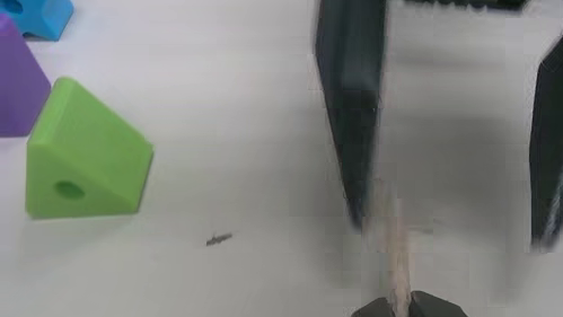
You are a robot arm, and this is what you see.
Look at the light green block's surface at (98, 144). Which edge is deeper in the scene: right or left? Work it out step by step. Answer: Normal (right, down, forward): (0.82, -0.41, -0.40)
Result: Right
